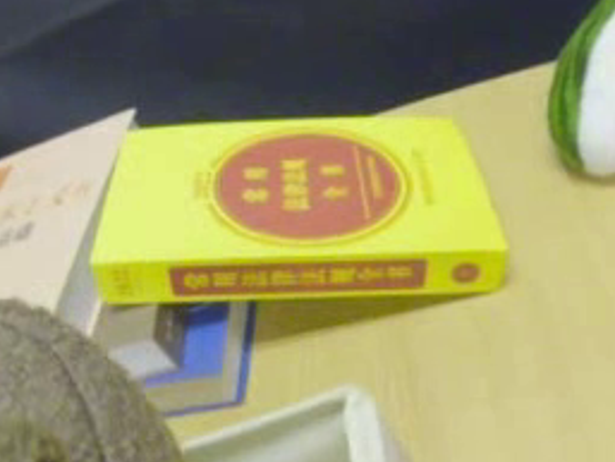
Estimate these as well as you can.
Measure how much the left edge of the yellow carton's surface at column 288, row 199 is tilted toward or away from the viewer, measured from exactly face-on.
away from the viewer by 3 degrees
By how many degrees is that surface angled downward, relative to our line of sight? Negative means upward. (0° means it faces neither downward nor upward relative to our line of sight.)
-51
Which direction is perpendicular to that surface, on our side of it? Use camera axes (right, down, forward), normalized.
[-0.02, -0.74, -0.67]
